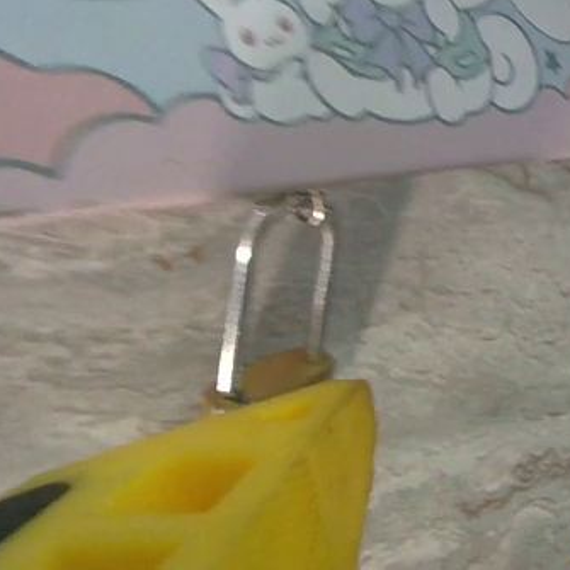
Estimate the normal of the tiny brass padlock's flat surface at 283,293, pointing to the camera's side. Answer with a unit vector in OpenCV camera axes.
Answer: (0.52, 0.03, -0.85)
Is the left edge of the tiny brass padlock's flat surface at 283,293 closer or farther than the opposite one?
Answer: closer
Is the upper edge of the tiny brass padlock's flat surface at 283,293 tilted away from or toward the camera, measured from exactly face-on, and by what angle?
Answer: toward by 3°
